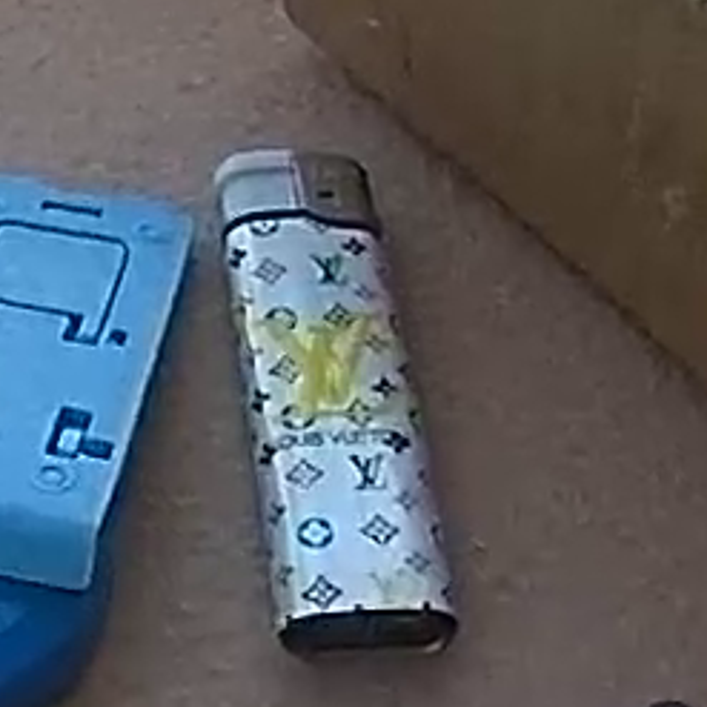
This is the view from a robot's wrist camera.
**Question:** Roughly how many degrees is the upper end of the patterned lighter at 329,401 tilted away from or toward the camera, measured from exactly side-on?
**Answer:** away from the camera by 40°

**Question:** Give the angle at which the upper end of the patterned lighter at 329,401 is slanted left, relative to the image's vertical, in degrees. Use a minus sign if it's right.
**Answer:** 10

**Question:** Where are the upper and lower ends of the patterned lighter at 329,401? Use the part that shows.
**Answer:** 281,145 and 368,658

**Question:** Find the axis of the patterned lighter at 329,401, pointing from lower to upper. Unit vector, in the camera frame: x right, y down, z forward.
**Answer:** [-0.14, -0.75, 0.64]

